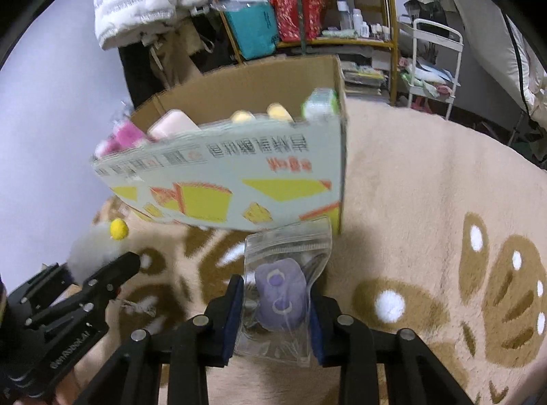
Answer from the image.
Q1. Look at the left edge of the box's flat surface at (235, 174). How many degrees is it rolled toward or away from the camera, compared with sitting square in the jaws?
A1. 12° away

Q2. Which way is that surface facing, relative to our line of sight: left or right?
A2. left

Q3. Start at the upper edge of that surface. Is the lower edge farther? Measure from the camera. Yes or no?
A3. yes

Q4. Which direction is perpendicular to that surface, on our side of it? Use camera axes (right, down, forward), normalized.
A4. (-0.20, 0.80, -0.57)

